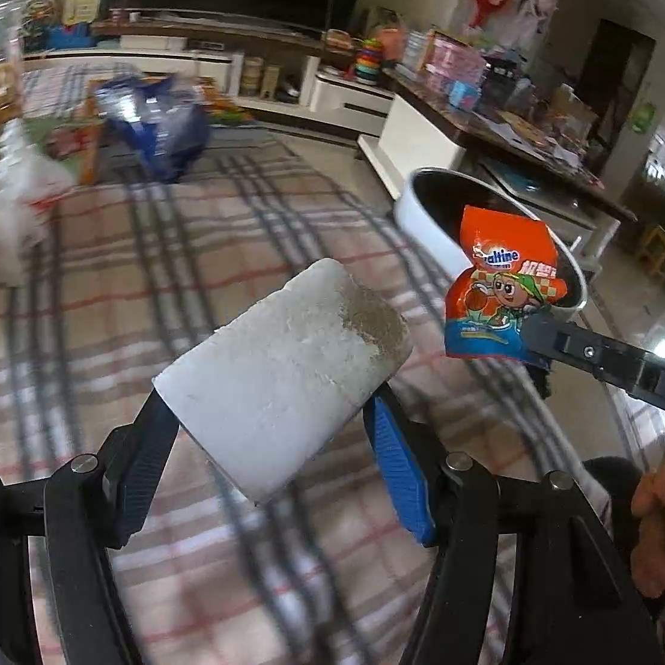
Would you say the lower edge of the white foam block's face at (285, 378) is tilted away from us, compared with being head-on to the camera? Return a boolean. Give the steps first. Normal (right, down, forward): x=0.23, y=-0.48, z=-0.85
Result: False
